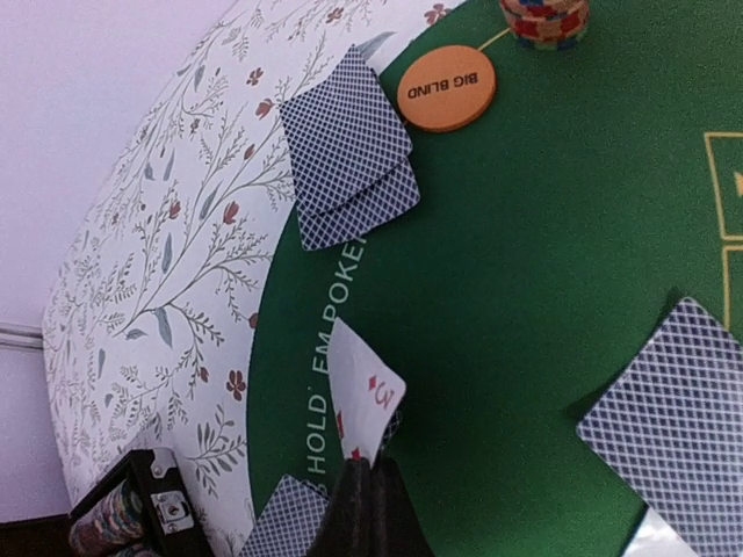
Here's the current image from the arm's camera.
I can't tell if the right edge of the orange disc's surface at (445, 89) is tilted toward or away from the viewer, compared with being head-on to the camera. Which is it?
Toward
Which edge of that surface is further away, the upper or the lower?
Upper
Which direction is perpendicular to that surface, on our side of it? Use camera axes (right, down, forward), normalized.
x=-0.49, y=-0.16, z=-0.85
